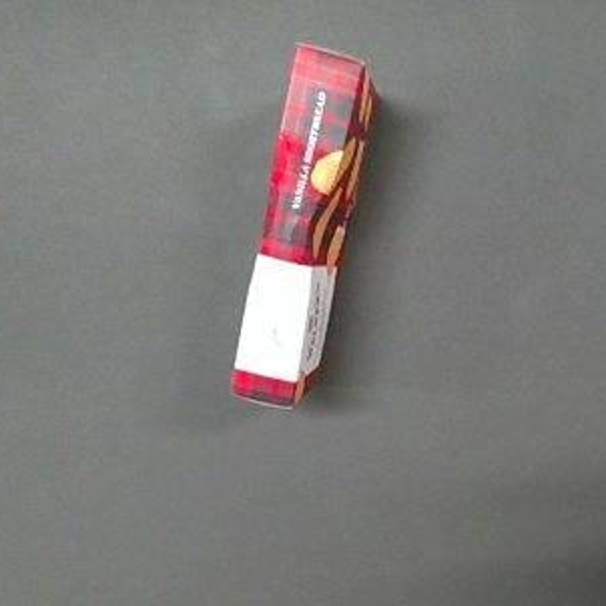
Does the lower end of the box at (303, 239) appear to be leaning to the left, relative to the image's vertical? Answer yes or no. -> Yes.
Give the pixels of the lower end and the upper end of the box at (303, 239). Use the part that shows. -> (270, 405) and (339, 53)
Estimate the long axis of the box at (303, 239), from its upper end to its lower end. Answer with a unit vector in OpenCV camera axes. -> [-0.21, 0.97, 0.09]
